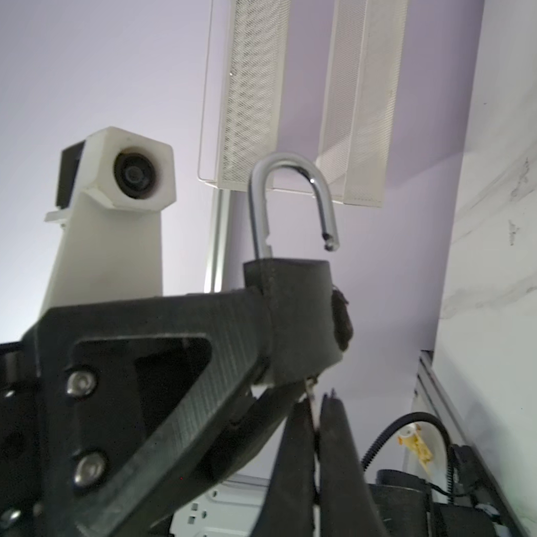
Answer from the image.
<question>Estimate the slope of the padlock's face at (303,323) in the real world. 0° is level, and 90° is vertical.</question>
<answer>40°</answer>
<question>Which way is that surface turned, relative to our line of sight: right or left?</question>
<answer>Right</answer>
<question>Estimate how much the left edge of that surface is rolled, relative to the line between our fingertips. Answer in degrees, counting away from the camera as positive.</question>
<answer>-52</answer>
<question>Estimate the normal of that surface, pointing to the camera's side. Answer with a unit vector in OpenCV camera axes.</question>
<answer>(0.71, -0.12, -0.69)</answer>
